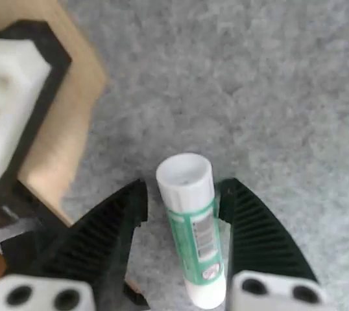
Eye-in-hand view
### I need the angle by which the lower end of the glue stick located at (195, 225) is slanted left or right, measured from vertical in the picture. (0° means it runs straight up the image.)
10 deg right.

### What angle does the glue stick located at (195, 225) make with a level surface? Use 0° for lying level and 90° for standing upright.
3 deg.

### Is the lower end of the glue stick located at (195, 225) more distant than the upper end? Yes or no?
Yes.

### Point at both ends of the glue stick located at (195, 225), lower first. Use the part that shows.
(209, 309) and (182, 153)

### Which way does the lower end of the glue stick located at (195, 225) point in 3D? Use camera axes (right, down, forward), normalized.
x=0.16, y=0.83, z=0.53

